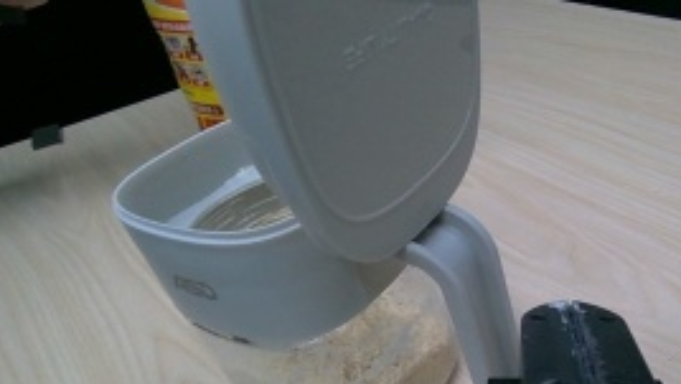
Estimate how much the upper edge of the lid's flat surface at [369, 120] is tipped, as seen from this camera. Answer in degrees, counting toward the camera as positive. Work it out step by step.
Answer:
Normal (right, down, forward): x=0.75, y=0.17, z=-0.64
Result: 10
